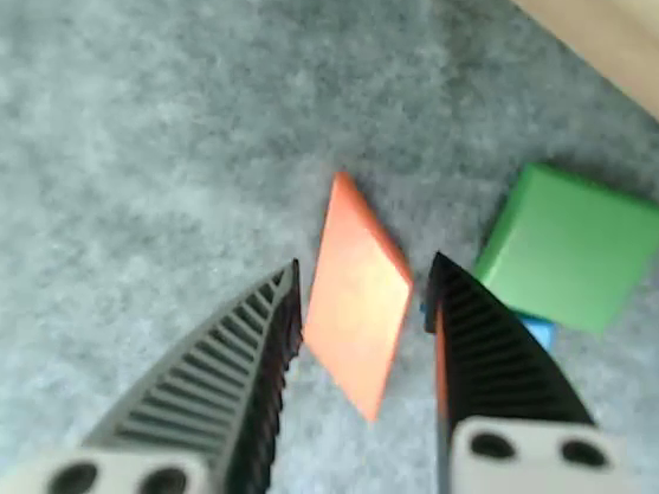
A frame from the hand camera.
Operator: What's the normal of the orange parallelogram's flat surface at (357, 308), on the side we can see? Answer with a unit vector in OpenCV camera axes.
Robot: x=-0.27, y=0.42, z=-0.86
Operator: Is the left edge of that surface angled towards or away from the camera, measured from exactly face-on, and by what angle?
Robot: Away from the camera by 15 degrees.
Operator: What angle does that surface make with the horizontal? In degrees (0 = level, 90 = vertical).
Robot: 9 degrees.
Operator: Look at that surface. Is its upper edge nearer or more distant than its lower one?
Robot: Nearer.
